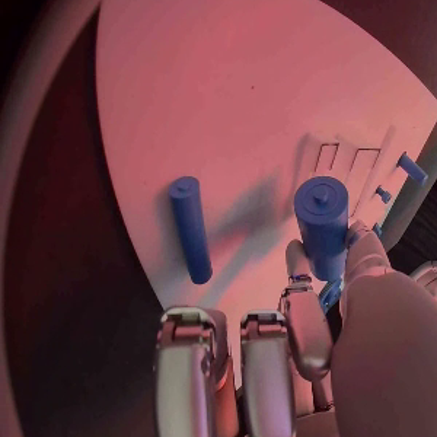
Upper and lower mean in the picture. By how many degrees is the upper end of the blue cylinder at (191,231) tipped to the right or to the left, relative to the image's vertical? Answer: left by 11°
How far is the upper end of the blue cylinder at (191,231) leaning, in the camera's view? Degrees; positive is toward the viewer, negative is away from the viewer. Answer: 37
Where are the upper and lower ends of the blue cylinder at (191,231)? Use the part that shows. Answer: (182,176) and (203,283)
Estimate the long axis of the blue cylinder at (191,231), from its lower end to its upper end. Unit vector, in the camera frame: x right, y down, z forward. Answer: x=-0.12, y=-0.82, z=-0.56
